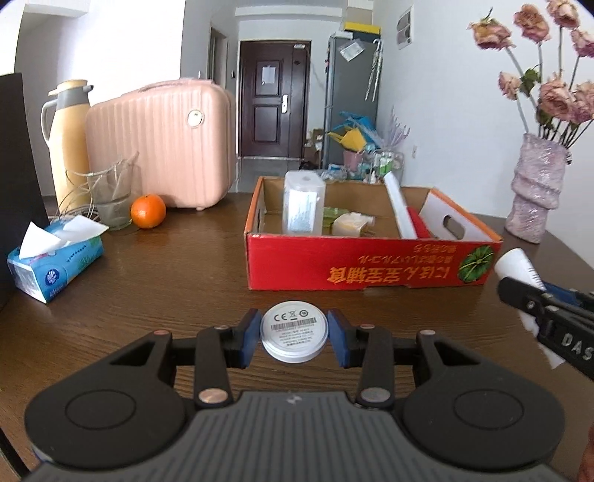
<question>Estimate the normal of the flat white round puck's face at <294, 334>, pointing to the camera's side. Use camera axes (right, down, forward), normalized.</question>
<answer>x=-0.01, y=-0.79, z=-0.62</answer>
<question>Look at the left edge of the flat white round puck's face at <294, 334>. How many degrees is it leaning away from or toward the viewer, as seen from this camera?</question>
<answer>1 deg away</answer>
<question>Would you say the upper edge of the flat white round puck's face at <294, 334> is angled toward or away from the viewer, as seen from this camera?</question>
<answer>Away</answer>
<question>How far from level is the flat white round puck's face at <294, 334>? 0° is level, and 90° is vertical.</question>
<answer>11 deg</answer>
